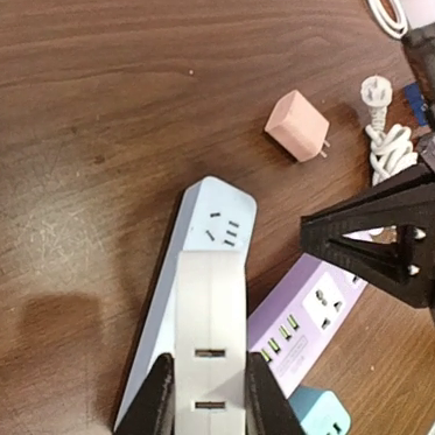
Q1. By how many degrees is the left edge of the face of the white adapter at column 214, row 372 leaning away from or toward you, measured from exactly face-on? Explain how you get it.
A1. Normal (right, down, forward): [0.04, -0.22, -0.98]
Result: 2 deg toward me

